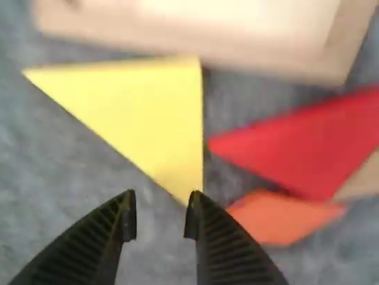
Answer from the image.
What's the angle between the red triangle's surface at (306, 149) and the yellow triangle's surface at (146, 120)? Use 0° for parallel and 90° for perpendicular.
3 degrees

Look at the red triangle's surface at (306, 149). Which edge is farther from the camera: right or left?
the right edge

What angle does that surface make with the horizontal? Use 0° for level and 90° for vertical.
3 degrees

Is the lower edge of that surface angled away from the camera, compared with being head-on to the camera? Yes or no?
yes

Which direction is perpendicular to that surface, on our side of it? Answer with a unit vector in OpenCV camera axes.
x=0.12, y=0.38, z=-0.92

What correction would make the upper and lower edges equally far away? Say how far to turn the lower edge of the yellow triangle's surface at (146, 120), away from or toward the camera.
turn it toward the camera by 16 degrees

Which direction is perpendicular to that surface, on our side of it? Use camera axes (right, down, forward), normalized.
x=0.15, y=0.34, z=-0.93

